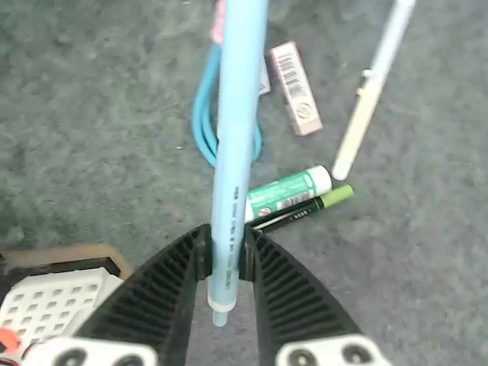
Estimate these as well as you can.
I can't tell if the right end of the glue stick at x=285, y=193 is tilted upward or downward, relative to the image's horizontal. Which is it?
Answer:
up
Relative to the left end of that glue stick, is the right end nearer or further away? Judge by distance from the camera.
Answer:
further away
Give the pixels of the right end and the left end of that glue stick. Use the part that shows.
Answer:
x=329, y=175 and x=241, y=211
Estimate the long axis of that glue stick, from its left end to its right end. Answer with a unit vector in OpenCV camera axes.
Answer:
(0.92, -0.36, 0.18)
